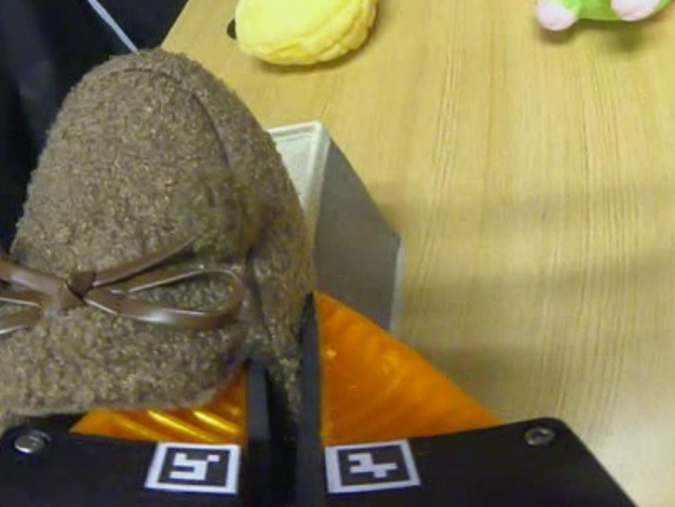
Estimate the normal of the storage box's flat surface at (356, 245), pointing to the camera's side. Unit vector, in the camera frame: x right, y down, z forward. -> x=0.94, y=0.00, z=-0.34
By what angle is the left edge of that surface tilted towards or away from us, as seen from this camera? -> 72 deg towards
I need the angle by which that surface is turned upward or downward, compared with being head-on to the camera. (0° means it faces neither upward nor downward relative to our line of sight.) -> 2 deg up
